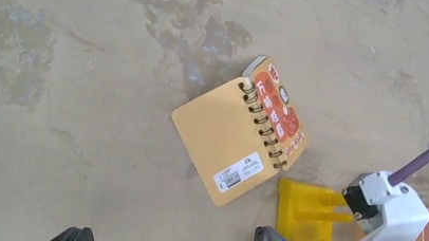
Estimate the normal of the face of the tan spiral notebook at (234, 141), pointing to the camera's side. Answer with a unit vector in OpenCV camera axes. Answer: [0.30, 0.08, -0.95]
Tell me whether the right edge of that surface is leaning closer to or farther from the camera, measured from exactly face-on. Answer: Farther
